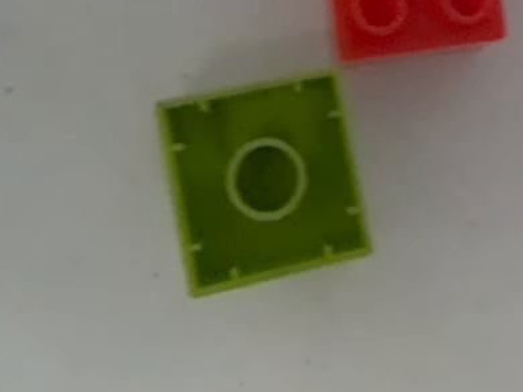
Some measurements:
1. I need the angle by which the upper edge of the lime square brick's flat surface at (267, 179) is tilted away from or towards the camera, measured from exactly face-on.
Towards the camera by 2°.
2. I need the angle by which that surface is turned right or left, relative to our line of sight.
Right by 1°.
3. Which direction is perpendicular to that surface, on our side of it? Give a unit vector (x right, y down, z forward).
[0.02, 0.05, -1.00]
